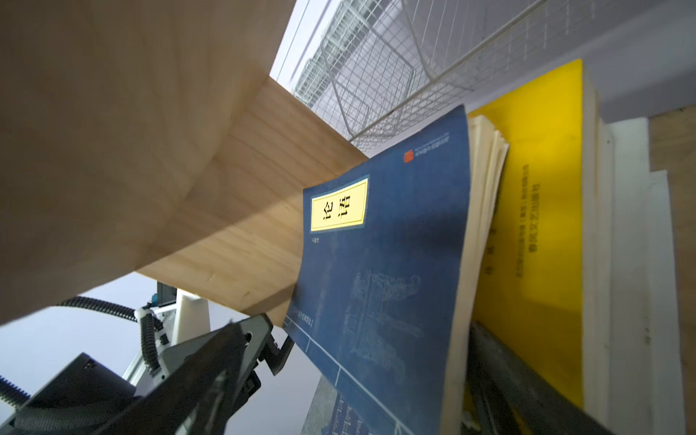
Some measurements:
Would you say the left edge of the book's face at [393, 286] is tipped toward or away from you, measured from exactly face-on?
away

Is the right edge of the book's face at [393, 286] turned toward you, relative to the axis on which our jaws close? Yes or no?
yes

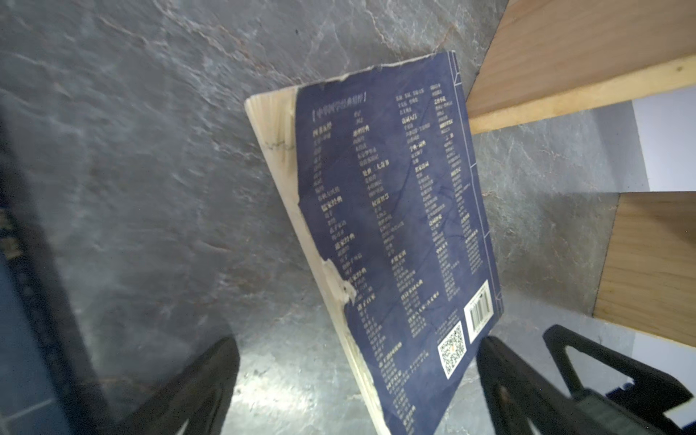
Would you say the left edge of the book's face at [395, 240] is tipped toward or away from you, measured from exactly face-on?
toward

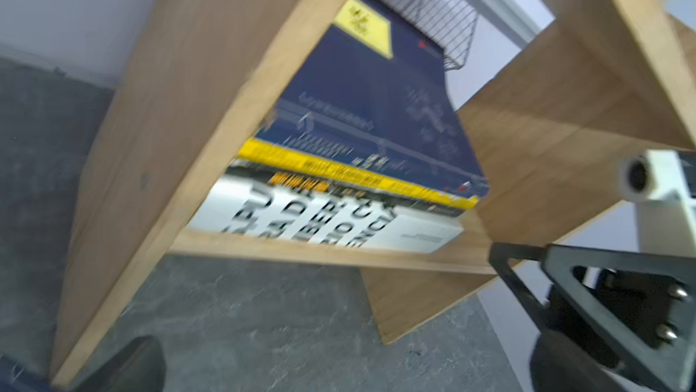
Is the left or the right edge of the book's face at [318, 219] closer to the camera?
left

